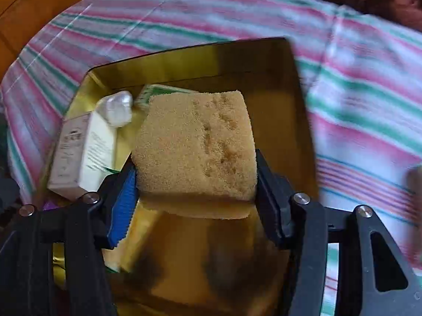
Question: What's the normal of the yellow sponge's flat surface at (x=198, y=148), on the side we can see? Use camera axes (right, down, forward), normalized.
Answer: [0.00, -0.47, -0.88]

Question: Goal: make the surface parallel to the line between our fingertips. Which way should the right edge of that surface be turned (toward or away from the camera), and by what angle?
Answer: Turn it 3 degrees away from the camera.

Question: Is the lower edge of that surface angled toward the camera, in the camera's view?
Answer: Yes.

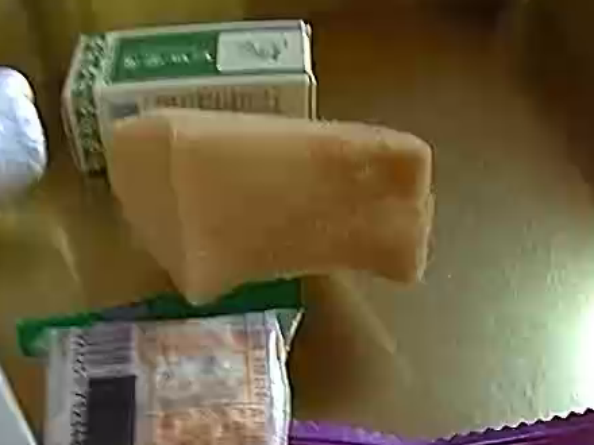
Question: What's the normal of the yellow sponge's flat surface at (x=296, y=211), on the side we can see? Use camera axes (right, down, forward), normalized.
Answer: [0.35, 0.13, -0.93]

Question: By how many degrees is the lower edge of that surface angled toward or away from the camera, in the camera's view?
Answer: 7 degrees away from the camera.

